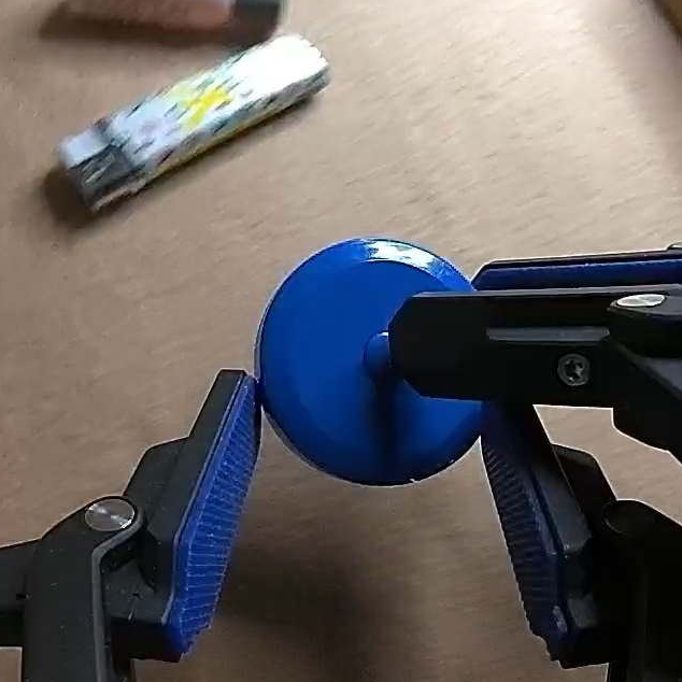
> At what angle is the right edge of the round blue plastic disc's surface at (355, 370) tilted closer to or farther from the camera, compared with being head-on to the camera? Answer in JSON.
{"direction": "farther", "degrees": 6}
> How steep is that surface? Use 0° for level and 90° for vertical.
13°.
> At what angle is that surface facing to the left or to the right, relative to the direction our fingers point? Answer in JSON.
{"direction": "right", "degrees": 8}
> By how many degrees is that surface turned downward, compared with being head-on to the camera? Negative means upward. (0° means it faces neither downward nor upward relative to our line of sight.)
-6
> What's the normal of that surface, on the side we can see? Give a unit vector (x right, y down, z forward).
[0.08, -0.15, -0.99]
